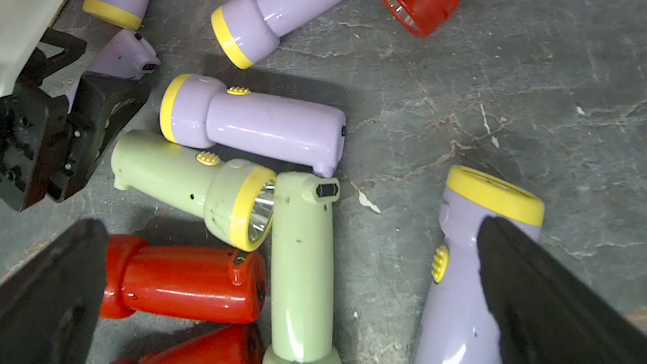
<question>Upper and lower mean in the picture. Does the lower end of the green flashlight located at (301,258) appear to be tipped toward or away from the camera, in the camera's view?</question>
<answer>away</answer>
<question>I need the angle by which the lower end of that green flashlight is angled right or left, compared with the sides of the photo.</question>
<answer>0°</answer>
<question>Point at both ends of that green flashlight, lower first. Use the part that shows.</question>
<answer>(301,363) and (301,171)</answer>
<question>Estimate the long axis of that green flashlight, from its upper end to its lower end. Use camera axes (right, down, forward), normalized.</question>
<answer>(0.01, 0.99, 0.12)</answer>
